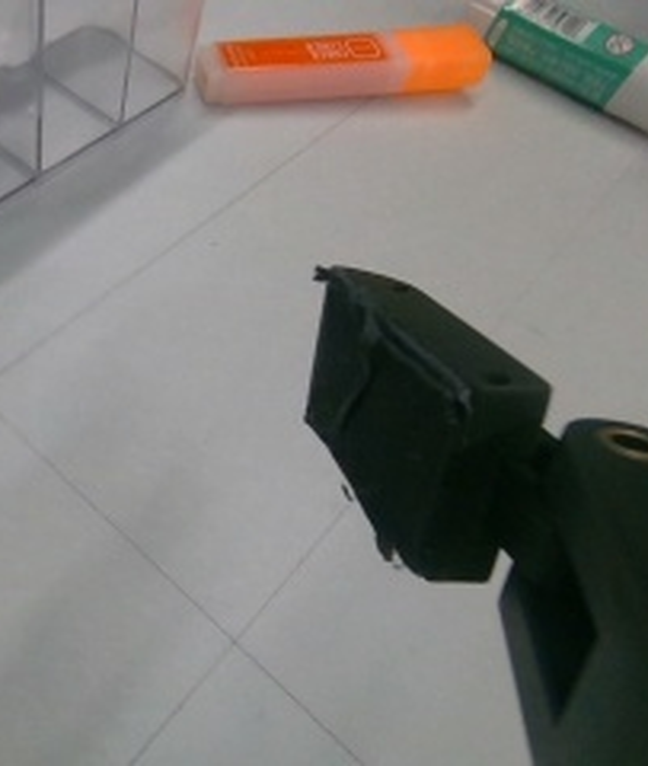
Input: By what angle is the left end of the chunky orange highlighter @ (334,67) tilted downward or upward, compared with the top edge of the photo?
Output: down by 4°
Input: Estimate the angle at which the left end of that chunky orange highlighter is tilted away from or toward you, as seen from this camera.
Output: toward by 27°
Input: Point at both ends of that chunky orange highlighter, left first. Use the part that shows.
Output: (196,76) and (489,56)
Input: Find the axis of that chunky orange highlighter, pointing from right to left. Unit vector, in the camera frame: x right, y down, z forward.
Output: [-0.90, 0.12, -0.42]
